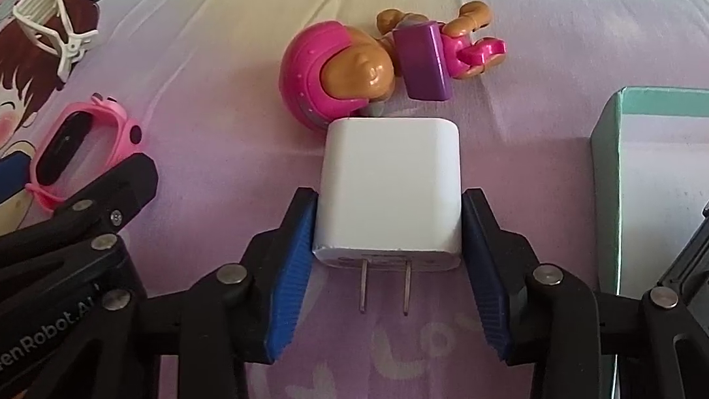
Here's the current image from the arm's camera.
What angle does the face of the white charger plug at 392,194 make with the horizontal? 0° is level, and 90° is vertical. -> 1 degree
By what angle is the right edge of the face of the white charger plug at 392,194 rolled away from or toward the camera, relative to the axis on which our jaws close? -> 5 degrees toward the camera
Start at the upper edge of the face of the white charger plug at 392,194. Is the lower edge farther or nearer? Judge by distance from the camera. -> nearer
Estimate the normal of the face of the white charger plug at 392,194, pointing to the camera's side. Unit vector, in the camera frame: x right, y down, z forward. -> [-0.14, -0.35, -0.93]
